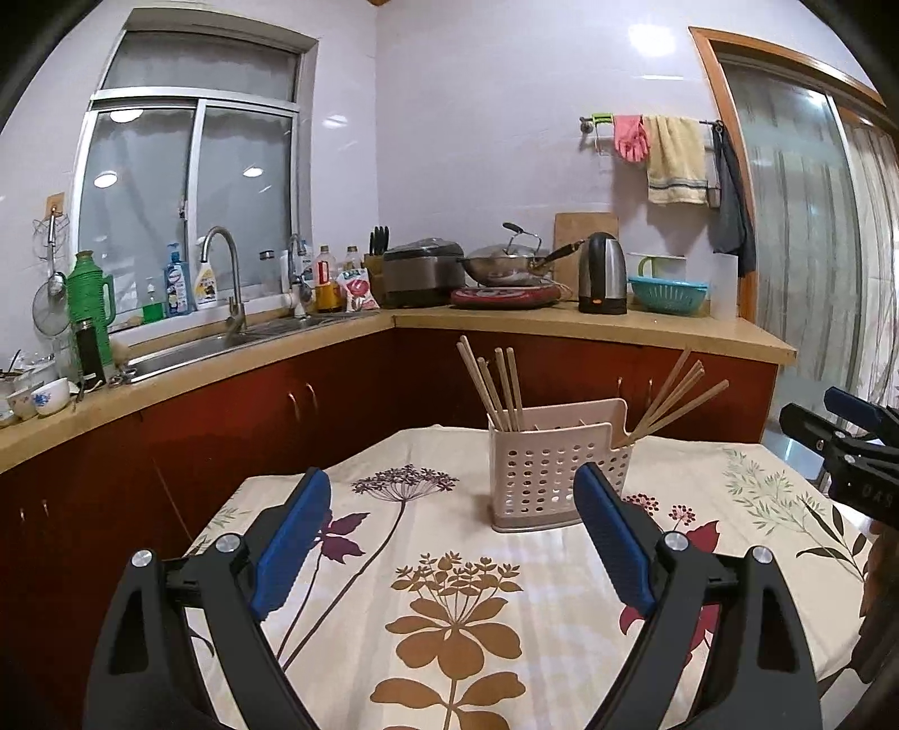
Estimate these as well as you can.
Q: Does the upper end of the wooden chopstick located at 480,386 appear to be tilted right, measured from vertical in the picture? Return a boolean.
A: false
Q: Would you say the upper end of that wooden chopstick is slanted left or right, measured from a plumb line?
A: left
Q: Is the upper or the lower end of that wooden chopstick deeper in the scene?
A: lower
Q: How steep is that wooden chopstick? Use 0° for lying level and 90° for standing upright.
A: 68°
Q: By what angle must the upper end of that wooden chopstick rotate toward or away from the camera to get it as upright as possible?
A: turn it away from the camera by 8°
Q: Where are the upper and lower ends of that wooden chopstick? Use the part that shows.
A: 459,341 and 500,431
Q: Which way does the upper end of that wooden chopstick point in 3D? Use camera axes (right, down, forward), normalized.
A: [-0.40, -0.85, -0.34]
